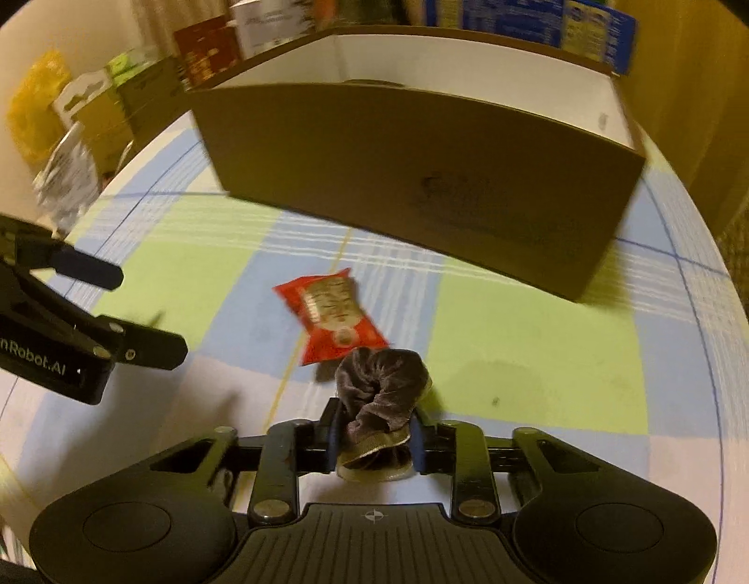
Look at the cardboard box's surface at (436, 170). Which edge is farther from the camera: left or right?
Left.

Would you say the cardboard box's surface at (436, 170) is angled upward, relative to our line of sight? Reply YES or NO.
NO

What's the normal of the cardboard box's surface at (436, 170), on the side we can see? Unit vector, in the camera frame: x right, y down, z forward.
[-0.46, 0.73, -0.51]

